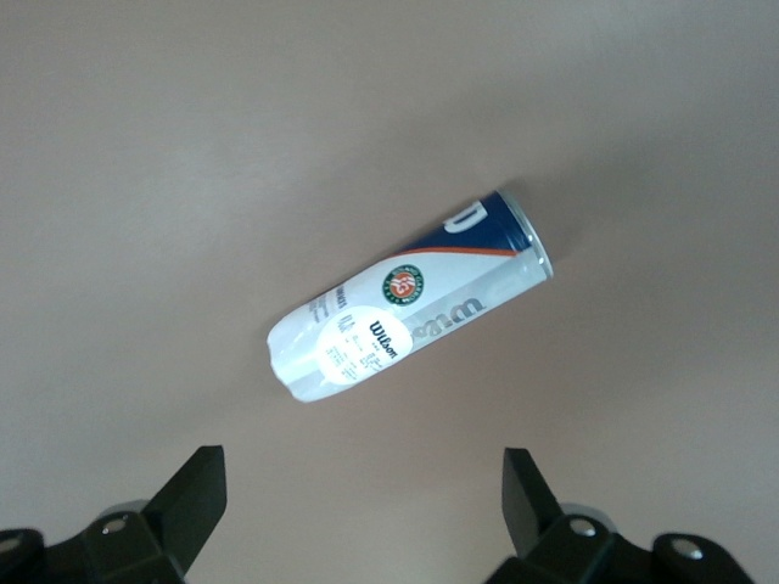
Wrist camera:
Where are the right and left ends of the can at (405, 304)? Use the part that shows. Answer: (534, 230) and (277, 377)
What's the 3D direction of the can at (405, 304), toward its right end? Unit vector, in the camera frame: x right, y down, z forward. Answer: x=0.86, y=-0.50, z=-0.13
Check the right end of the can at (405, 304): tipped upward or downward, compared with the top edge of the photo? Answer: Up.
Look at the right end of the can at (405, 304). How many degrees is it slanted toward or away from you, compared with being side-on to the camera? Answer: Toward by 7°.
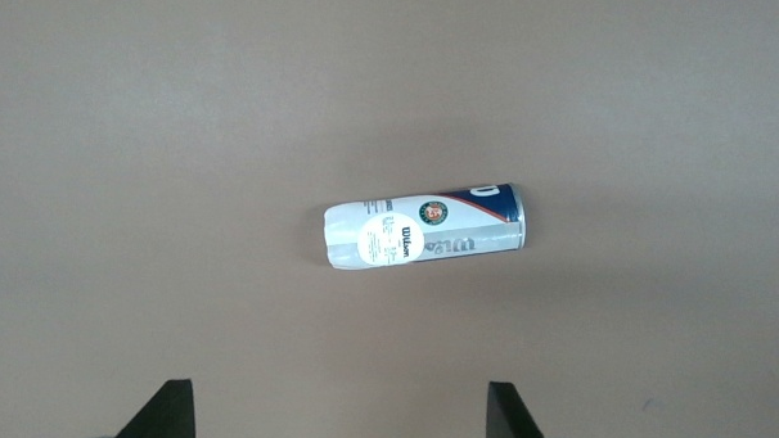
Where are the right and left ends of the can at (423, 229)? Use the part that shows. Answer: (524, 216) and (325, 241)
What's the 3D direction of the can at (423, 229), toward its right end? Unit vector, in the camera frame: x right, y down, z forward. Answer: x=0.99, y=-0.12, z=0.05
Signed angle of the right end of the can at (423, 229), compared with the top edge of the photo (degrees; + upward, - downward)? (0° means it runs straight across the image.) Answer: 7
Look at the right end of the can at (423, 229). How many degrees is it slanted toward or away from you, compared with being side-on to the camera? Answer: Away by 7°.
